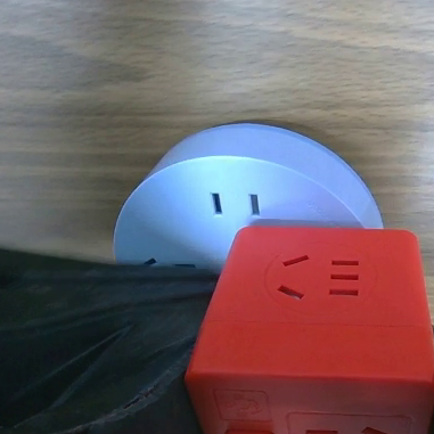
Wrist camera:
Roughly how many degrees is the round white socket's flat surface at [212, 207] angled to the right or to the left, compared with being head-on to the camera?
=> left by 17 degrees
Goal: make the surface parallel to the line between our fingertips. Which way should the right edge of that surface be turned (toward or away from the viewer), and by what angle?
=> turn it away from the viewer by 2 degrees
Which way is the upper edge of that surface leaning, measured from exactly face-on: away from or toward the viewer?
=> toward
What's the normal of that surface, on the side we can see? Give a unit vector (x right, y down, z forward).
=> (-0.26, 0.48, -0.84)
